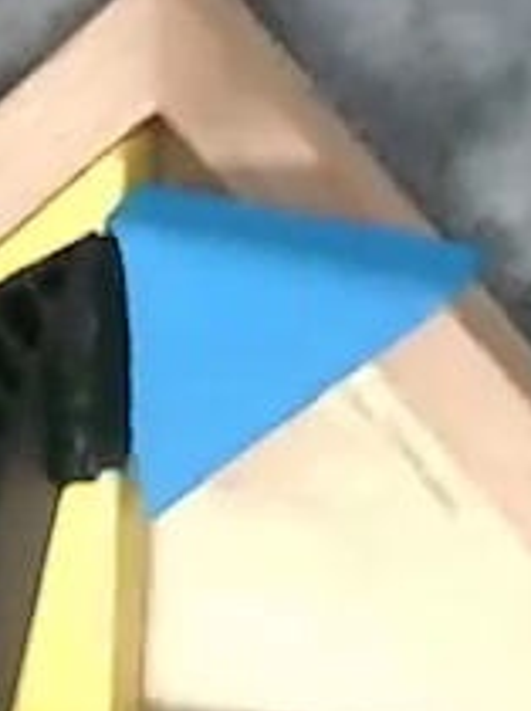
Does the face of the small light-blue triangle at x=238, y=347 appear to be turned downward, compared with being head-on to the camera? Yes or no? Yes.
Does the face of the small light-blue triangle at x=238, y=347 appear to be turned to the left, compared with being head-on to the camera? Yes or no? Yes.
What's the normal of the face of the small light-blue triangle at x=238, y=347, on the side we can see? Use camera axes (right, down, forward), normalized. (-0.24, 0.53, -0.81)
